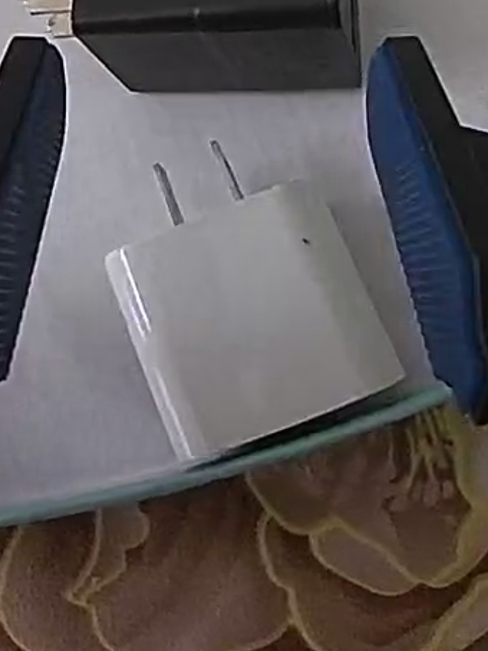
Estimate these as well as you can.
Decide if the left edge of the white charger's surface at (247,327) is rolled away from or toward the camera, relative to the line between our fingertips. away from the camera
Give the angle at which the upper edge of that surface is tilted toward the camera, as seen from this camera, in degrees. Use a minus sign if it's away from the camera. -2
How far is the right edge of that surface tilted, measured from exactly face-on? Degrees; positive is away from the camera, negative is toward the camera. -8
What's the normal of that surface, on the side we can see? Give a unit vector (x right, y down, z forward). [-0.15, -0.04, -0.99]
